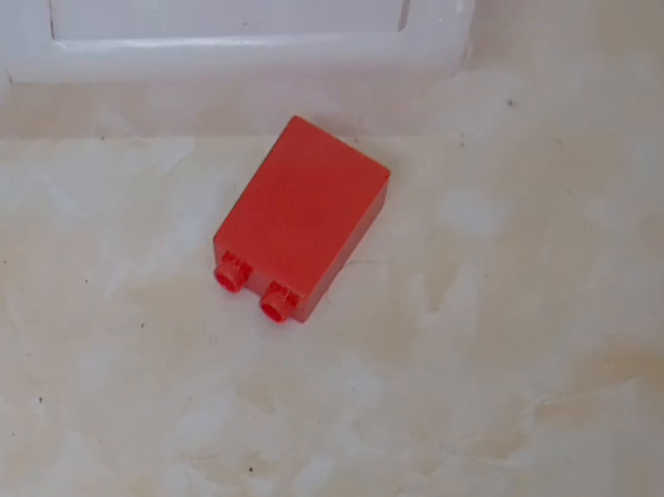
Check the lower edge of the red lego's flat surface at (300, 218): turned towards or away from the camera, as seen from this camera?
towards
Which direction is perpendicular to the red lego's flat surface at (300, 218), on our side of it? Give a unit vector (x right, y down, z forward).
x=0.03, y=-0.45, z=-0.89
